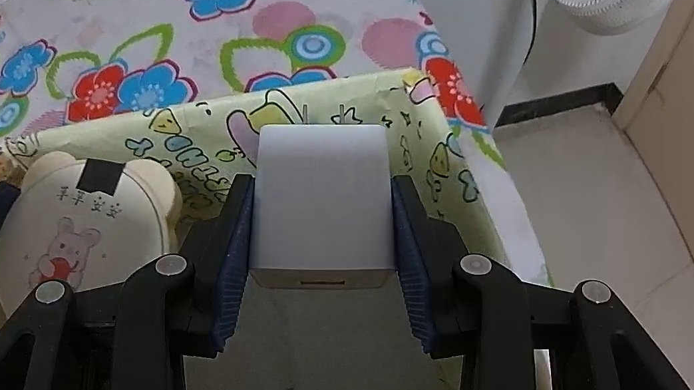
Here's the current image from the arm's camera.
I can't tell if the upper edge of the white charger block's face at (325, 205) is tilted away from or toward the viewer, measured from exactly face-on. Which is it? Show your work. Normal (right, down, forward): [0.03, -0.37, -0.93]
Result: away
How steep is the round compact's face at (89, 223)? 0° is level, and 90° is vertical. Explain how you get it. Normal (right, down, forward): [0.03, -0.40, -0.92]
Up: [-0.02, -0.48, -0.88]
Result: 6°
